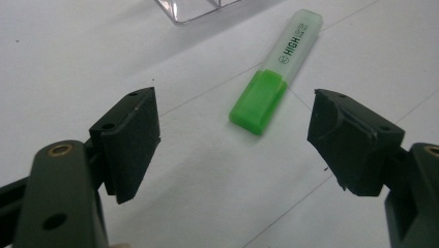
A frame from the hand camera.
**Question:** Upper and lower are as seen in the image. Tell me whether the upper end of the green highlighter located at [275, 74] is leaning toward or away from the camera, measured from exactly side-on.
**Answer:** Away

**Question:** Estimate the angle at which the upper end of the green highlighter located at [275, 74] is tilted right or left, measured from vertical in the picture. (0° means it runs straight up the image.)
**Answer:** 31 degrees right

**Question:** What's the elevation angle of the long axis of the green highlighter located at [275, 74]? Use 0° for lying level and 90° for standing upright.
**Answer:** 1 degree

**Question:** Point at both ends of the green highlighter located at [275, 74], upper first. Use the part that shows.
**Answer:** [313, 11] and [242, 128]

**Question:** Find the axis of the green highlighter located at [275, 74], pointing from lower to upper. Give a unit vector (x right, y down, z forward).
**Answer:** (0.51, -0.76, 0.39)

